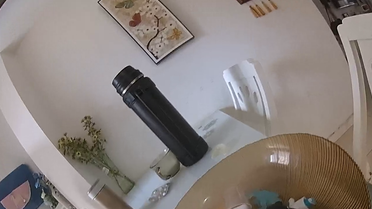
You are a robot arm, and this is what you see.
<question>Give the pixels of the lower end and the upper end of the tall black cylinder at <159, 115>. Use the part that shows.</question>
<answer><199, 159> and <120, 71></answer>
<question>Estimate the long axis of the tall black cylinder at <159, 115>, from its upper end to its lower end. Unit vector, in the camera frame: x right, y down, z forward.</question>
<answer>[0.64, 0.77, 0.02]</answer>
